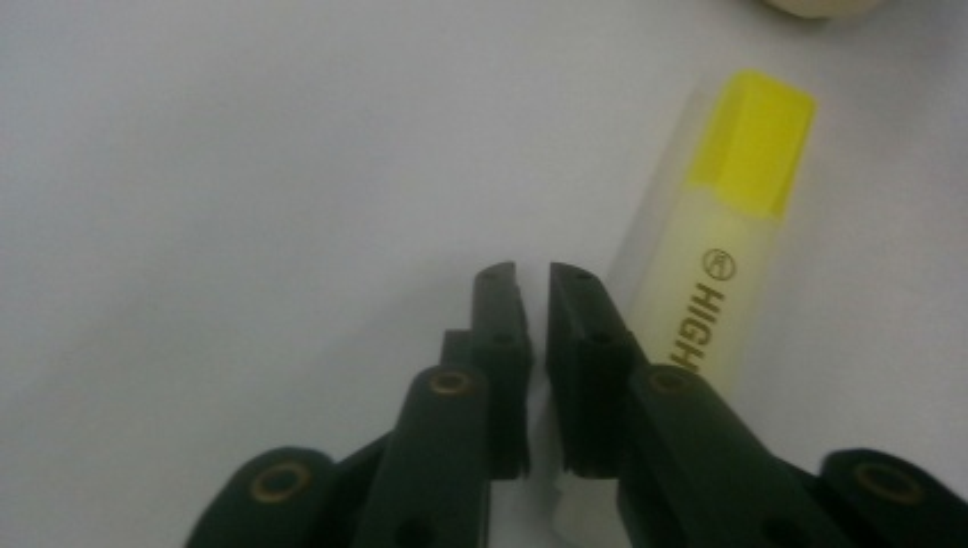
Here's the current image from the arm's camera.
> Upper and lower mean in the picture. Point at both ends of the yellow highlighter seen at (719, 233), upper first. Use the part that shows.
(775, 74) and (669, 375)
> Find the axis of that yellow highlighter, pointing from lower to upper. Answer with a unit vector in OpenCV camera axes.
x=0.43, y=-0.86, z=0.27
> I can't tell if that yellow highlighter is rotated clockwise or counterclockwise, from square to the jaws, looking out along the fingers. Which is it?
clockwise
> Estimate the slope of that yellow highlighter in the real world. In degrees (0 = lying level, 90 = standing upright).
2 degrees
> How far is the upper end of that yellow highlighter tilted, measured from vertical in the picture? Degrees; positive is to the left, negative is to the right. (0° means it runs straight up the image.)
-20
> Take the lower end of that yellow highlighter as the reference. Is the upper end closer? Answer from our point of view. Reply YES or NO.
NO
